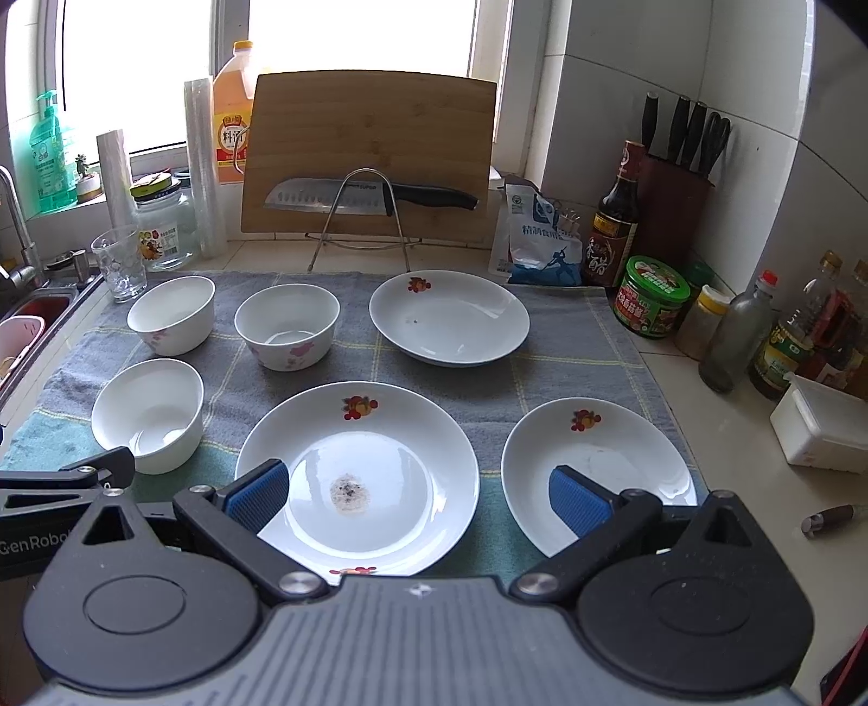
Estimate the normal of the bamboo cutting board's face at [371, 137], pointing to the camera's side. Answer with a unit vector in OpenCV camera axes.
x=0.09, y=0.32, z=-0.94

